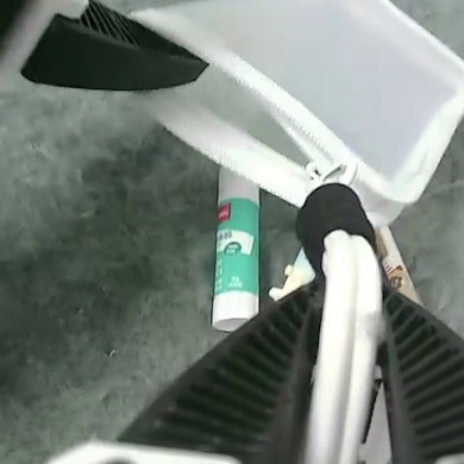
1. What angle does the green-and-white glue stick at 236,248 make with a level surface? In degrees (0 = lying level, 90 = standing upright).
0 degrees
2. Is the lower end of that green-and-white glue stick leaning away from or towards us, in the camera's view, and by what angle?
towards us by 27 degrees
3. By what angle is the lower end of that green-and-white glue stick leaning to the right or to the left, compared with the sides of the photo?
to the left by 1 degree
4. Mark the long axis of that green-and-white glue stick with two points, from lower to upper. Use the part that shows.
235,331 and 238,168
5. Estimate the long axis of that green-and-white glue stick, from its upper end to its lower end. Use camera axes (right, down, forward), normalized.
(-0.01, 0.88, -0.47)
